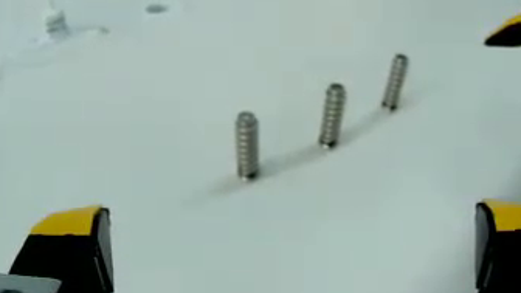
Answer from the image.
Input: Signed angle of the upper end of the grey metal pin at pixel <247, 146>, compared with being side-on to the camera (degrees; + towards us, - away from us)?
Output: 45
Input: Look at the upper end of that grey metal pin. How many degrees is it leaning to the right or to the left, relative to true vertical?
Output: Right by 1 deg
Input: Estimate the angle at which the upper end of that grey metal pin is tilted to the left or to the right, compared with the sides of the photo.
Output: Left by 2 deg
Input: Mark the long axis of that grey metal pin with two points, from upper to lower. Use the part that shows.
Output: <246, 112> and <248, 180>
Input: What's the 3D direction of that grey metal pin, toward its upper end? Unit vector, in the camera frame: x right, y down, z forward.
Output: [0.01, -0.72, -0.69]
